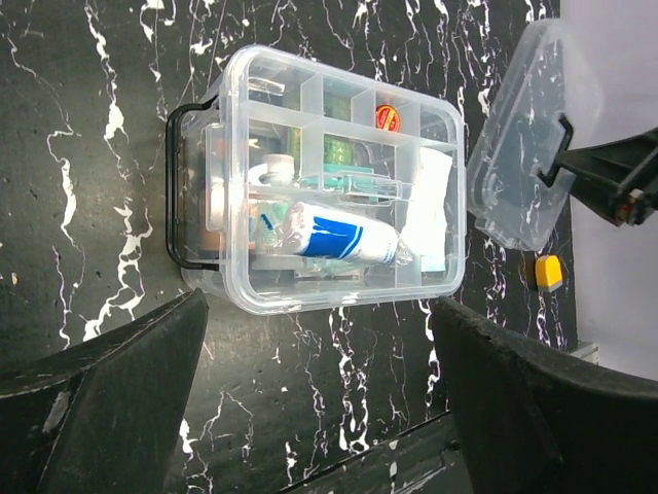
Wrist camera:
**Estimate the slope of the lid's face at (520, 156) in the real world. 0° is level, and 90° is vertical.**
12°

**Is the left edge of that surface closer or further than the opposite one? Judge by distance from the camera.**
closer

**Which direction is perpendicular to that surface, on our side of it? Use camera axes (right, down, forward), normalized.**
[0.56, 0.20, -0.81]

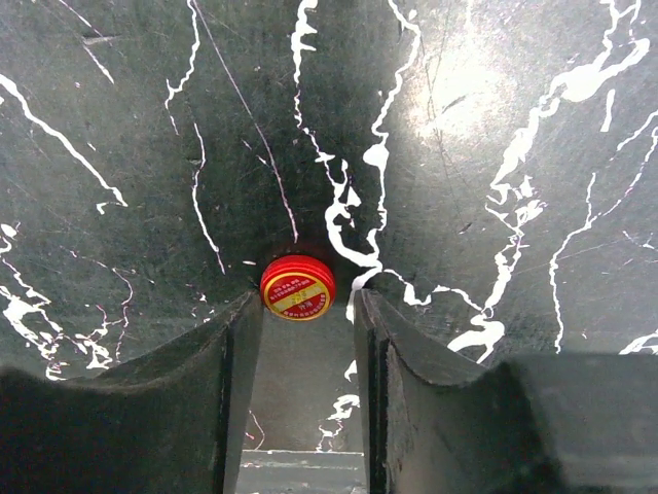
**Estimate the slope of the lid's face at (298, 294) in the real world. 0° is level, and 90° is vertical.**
3°

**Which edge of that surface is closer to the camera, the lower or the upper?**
upper

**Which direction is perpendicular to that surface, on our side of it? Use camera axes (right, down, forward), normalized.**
[0.03, 0.57, -0.82]

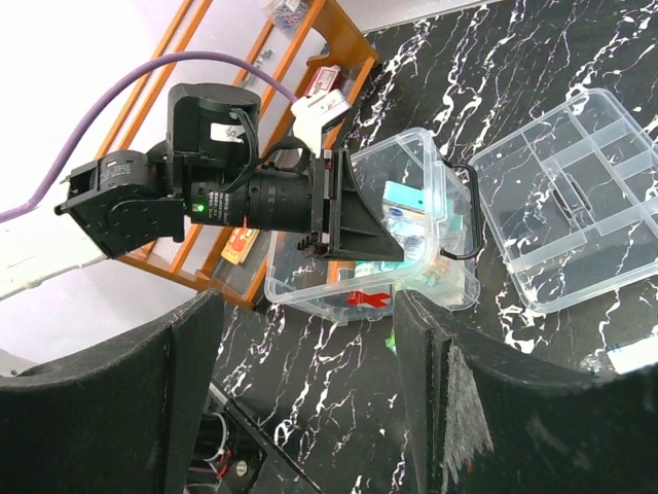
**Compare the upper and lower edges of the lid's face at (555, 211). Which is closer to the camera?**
lower

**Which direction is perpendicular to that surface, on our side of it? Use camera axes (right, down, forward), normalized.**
[-0.66, -0.36, -0.65]

